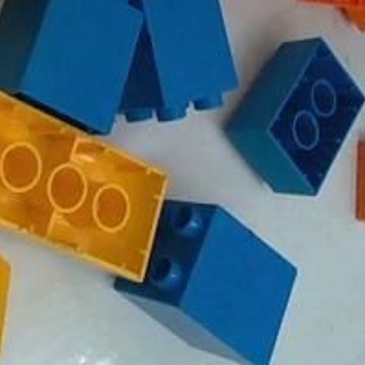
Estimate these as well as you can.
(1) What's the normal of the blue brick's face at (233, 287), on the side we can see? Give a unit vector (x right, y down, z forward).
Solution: [0.64, 0.08, -0.76]
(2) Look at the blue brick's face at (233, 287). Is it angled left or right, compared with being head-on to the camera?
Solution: Right
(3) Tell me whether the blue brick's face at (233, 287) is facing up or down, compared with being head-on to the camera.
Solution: Down
